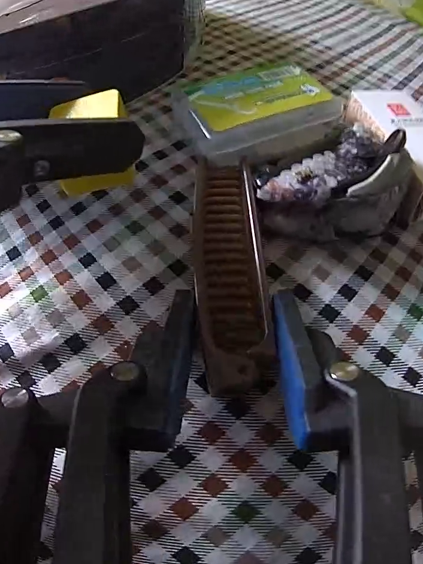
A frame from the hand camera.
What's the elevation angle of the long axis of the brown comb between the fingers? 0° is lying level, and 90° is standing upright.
3 degrees.
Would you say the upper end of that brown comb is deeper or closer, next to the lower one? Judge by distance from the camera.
Deeper.
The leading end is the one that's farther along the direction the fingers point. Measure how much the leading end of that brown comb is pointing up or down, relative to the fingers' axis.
39 degrees up.
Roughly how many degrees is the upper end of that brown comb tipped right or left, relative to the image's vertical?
5 degrees left.
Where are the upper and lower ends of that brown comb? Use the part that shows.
(220, 158) and (239, 394)
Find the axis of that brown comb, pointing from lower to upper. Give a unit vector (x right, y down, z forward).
x=-0.05, y=-0.91, z=0.42
